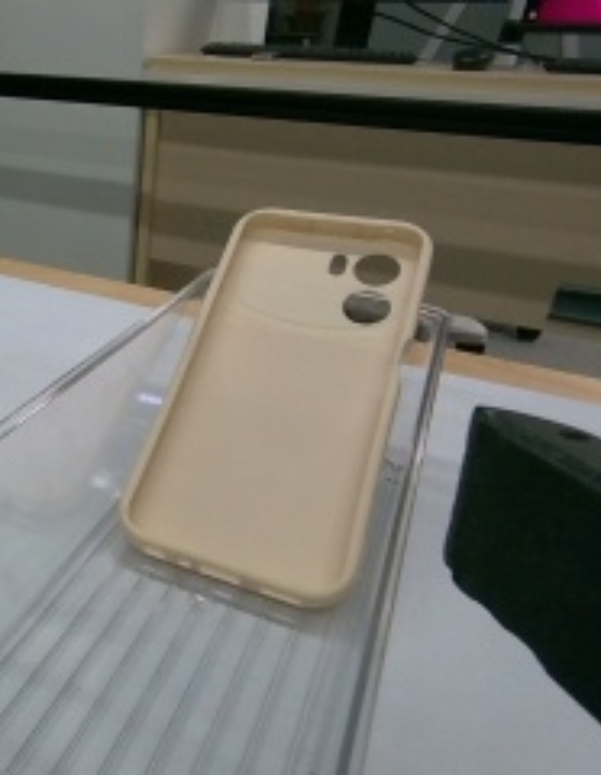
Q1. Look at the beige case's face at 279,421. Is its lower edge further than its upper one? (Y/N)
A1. N

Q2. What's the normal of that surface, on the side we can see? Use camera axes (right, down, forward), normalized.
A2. (0.09, -0.58, -0.81)

